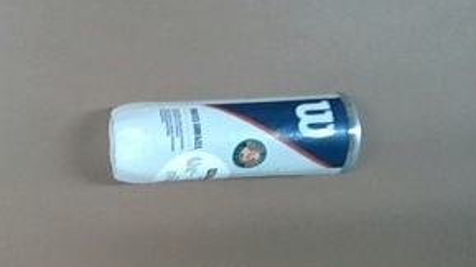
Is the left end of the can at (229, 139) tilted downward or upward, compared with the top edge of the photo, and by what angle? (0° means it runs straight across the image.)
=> Down by 2°.
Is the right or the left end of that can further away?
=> Right.
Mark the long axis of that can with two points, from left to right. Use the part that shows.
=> (110, 143) and (361, 134)
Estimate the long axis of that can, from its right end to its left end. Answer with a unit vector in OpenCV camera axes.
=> (-0.96, 0.03, -0.26)
